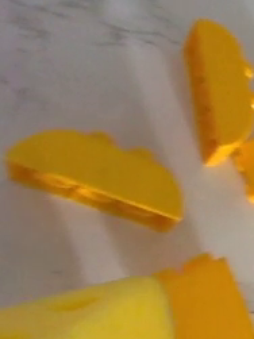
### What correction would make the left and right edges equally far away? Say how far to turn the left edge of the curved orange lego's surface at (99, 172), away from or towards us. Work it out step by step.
Normal (right, down, forward): (0.08, -0.26, -0.96)
Result: Turn it 3° away from us

